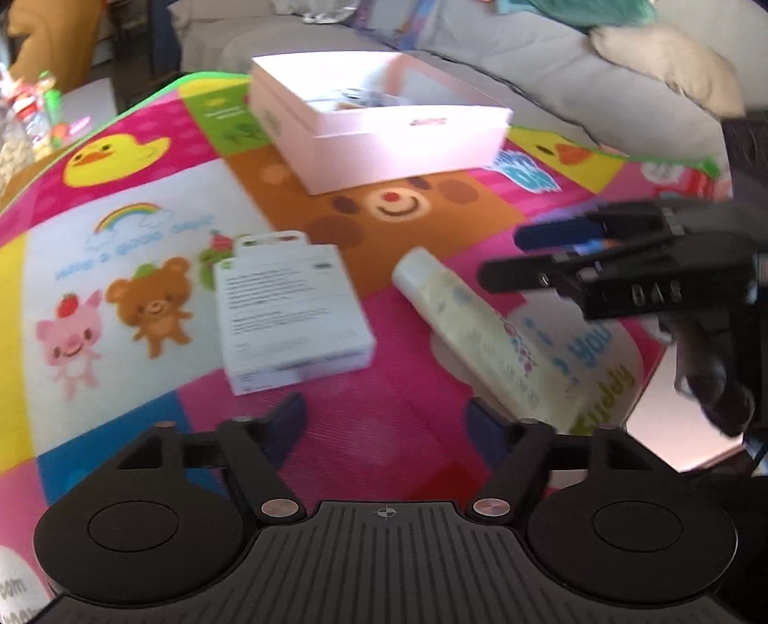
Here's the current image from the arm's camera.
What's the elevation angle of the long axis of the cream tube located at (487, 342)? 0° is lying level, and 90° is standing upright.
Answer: 4 degrees
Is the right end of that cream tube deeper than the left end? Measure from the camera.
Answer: no
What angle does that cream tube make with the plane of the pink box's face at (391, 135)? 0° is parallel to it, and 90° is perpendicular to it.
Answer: 83 degrees
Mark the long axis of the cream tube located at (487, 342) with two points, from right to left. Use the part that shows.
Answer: (571, 427) and (400, 260)
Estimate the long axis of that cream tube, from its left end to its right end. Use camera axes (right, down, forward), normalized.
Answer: [0.61, 0.65, -0.45]
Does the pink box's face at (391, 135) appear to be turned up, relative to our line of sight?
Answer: no
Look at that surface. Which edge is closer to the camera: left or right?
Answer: the left edge
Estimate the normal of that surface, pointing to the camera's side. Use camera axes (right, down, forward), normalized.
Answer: [0.51, 0.71, -0.49]
